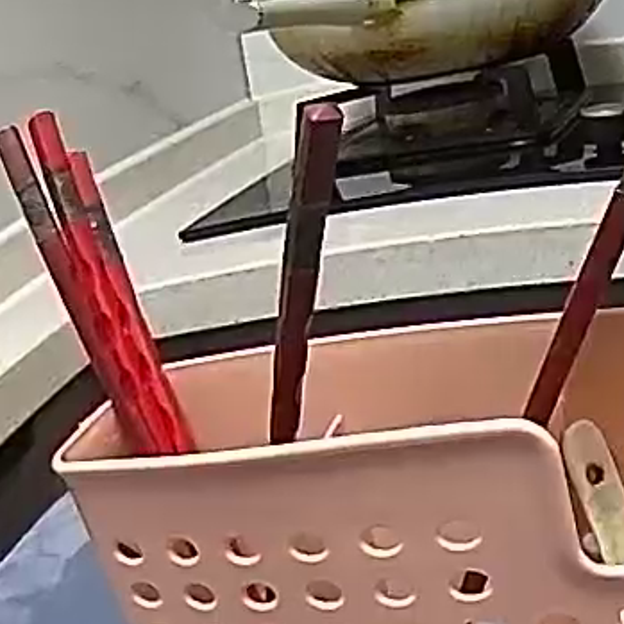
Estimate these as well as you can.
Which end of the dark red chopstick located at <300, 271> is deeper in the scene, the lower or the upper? lower
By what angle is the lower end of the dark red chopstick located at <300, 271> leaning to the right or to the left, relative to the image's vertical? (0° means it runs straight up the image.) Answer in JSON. {"direction": "left", "degrees": 7}
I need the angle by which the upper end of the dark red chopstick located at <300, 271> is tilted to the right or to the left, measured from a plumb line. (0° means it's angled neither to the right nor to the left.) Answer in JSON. {"direction": "right", "degrees": 17}
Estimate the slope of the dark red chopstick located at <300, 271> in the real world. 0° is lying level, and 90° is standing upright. 63°
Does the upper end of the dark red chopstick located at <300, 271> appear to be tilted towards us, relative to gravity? yes
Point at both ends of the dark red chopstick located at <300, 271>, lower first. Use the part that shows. <283, 442> and <326, 102>
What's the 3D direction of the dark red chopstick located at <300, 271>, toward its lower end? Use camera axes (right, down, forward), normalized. (-0.07, 0.79, 0.61)
